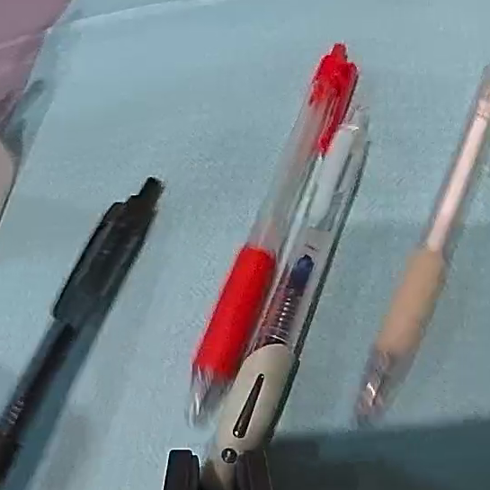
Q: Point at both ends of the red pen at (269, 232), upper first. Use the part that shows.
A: (347, 46) and (190, 420)
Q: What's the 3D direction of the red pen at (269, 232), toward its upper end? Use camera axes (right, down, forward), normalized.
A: x=0.36, y=-0.82, z=0.45
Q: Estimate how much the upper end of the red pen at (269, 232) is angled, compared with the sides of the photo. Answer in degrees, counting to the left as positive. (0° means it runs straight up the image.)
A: -23
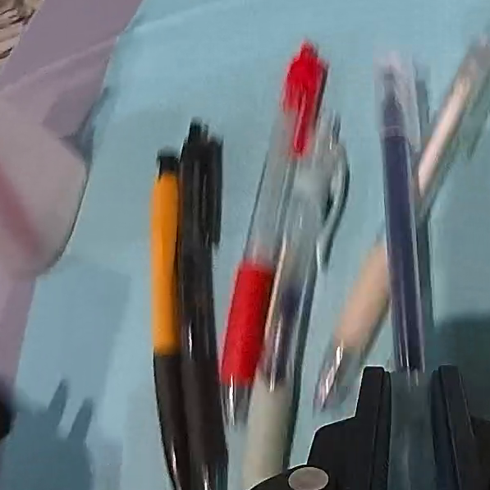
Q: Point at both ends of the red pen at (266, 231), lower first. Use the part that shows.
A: (228, 420) and (317, 45)
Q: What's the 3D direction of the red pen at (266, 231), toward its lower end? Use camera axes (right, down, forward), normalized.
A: x=-0.23, y=0.92, z=-0.32
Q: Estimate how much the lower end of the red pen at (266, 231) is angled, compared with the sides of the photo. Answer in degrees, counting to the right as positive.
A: -13
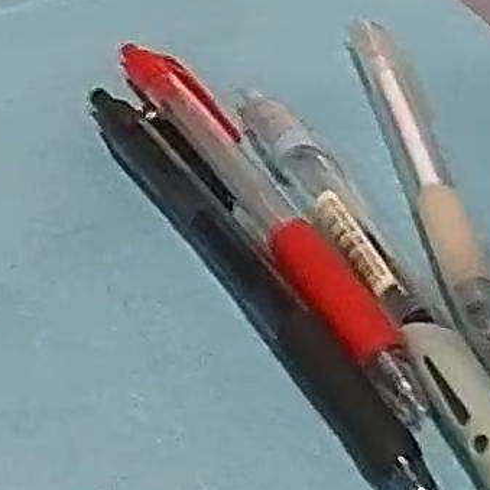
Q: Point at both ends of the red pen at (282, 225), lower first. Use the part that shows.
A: (424, 420) and (129, 42)
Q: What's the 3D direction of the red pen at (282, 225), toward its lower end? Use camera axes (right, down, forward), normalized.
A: x=0.42, y=0.60, z=-0.68
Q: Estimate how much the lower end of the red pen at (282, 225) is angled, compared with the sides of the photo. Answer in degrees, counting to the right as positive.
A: 38
